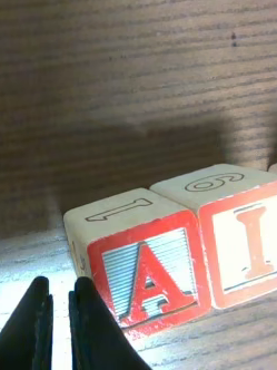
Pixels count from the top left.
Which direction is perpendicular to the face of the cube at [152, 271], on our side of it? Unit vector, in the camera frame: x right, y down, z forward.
(0.36, 0.09, -0.93)
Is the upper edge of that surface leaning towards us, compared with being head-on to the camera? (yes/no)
Yes.
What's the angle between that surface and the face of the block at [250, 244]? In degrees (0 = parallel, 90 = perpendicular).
2 degrees.
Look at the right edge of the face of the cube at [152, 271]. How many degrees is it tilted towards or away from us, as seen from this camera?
Away by 24 degrees.
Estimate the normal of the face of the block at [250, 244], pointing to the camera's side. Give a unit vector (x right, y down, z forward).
(0.38, 0.12, -0.92)
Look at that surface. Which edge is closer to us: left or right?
Left.
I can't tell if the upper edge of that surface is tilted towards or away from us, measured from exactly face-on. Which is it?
Towards.
